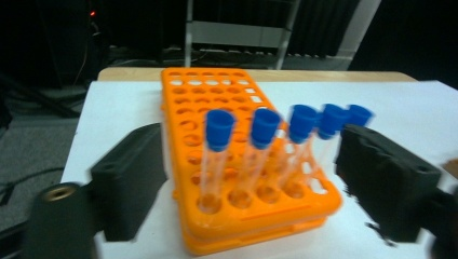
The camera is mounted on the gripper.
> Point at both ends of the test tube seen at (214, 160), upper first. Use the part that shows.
(220, 110) and (207, 213)
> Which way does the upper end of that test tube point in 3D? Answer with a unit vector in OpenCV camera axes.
(0.13, -0.78, -0.61)
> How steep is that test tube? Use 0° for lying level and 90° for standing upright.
89°
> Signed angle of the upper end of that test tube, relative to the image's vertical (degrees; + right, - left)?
7
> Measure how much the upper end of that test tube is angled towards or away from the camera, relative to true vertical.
Towards by 1°
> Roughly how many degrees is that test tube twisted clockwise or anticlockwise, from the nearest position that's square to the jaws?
Clockwise by 8°
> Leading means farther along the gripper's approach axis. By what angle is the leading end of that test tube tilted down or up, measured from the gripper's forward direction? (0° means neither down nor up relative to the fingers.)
Down by 69°
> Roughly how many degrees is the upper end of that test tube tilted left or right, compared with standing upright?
Left by 1°
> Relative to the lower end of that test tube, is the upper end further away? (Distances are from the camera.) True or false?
False
